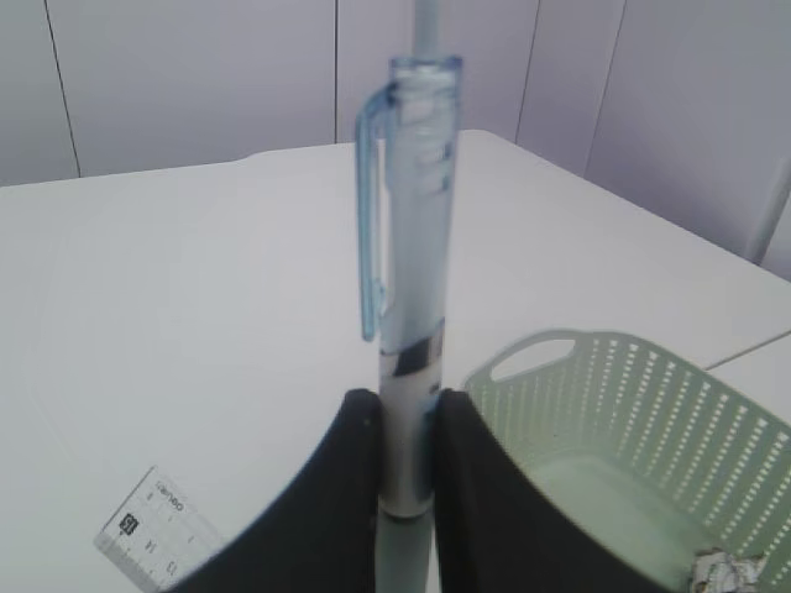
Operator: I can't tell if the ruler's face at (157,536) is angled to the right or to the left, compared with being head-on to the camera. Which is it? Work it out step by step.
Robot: Normal (right, down, forward): x=0.80, y=-0.30, z=-0.52
Result: right
